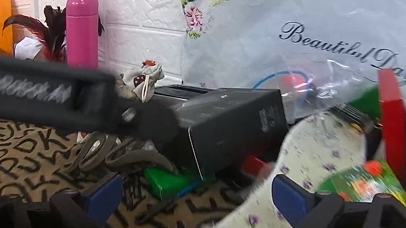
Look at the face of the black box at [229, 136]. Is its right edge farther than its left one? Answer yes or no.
yes
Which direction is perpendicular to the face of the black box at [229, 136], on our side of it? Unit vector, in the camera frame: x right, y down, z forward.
[0.45, 0.05, -0.89]
